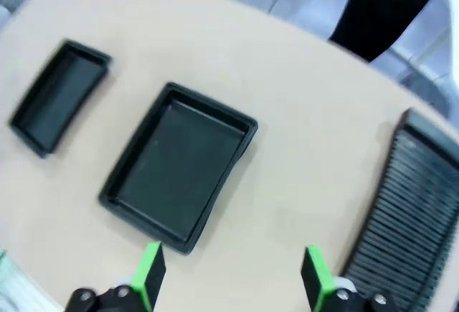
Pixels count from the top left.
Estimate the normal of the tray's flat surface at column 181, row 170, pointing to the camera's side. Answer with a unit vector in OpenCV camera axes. [0.00, -0.24, -0.97]
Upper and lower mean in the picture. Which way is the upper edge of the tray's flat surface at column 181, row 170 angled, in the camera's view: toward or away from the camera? away from the camera
